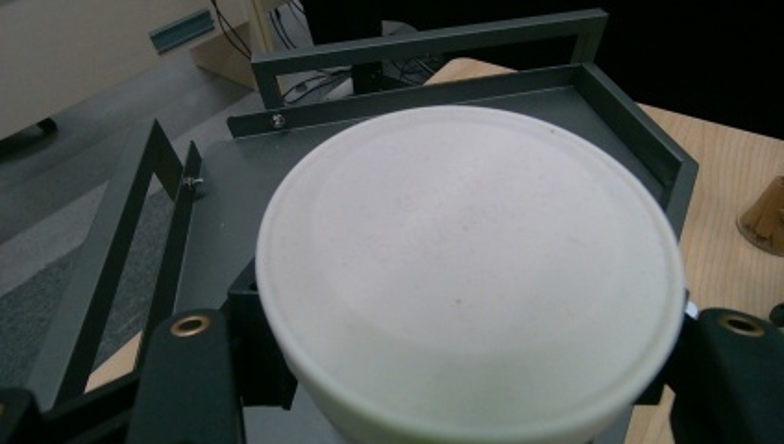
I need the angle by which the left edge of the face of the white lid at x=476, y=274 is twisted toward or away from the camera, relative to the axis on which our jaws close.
away from the camera by 1°
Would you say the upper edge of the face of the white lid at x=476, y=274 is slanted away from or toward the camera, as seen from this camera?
away from the camera
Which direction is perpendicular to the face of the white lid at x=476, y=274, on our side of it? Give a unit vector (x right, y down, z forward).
(-0.01, -0.63, -0.78)
